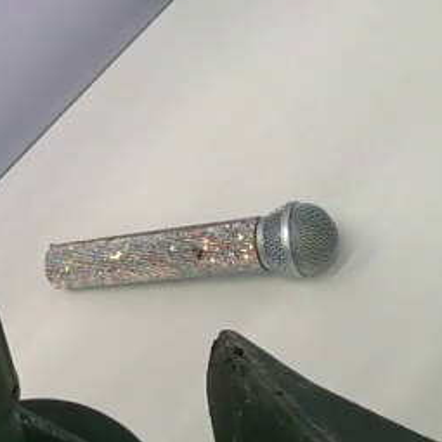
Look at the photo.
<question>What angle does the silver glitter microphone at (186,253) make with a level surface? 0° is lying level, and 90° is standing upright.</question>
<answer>4°</answer>
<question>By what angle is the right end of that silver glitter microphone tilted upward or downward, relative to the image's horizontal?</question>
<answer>up by 7°</answer>
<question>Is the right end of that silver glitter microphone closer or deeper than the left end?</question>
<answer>closer</answer>
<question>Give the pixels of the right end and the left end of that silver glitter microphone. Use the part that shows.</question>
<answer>(337,234) and (45,271)</answer>
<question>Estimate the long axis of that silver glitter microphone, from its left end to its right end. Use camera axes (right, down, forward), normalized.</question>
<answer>x=0.90, y=-0.14, z=-0.42</answer>
